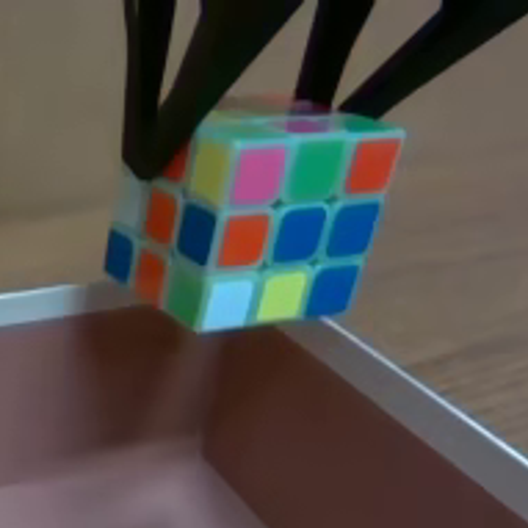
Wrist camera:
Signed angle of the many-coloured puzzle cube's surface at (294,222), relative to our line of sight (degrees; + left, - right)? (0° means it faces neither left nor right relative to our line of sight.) -37
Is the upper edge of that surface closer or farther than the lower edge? Closer.
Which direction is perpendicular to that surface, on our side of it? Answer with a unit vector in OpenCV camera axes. (0.55, 0.35, -0.76)
